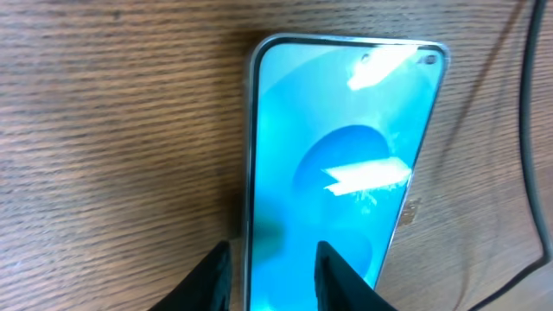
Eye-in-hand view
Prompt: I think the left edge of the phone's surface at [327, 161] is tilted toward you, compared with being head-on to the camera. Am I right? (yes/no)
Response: Yes

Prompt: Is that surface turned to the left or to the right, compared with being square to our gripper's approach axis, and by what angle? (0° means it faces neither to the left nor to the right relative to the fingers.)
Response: To the right by 20 degrees

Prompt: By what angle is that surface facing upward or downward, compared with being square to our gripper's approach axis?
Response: Downward by 1 degree

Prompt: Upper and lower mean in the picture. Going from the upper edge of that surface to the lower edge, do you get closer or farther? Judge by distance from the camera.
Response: Farther

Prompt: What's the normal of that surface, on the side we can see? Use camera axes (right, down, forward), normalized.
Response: (0.34, 0.43, -0.84)

